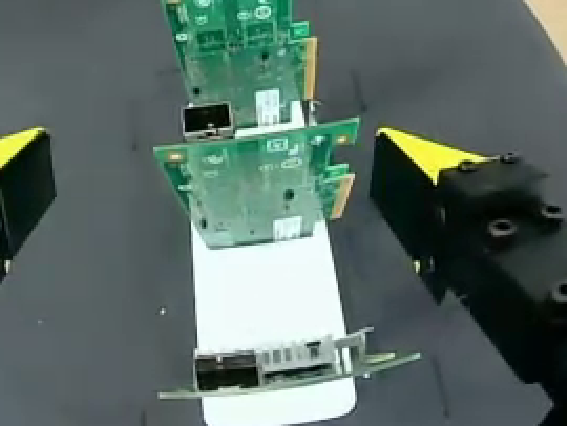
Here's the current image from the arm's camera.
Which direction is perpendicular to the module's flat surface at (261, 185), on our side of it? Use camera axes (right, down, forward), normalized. [0.14, 0.94, -0.32]
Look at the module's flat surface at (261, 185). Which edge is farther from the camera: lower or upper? Lower.
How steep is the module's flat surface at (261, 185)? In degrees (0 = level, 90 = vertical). 90 degrees.
